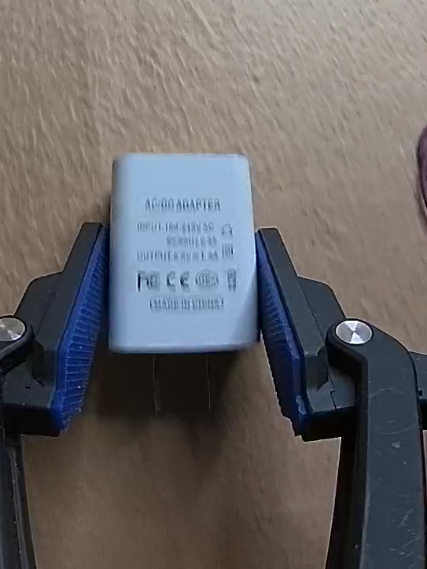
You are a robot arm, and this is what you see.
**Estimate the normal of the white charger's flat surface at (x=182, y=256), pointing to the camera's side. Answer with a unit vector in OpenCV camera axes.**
[0.17, -0.06, -0.98]

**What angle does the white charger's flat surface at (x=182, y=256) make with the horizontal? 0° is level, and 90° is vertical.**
0°

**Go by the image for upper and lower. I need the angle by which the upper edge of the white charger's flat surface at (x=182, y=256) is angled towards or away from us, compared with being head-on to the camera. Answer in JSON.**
{"direction": "away", "degrees": 6}

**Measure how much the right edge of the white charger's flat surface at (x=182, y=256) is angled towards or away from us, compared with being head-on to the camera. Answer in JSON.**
{"direction": "away", "degrees": 6}

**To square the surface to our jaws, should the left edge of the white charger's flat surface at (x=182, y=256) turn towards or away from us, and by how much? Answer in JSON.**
{"turn": "away", "degrees": 5}

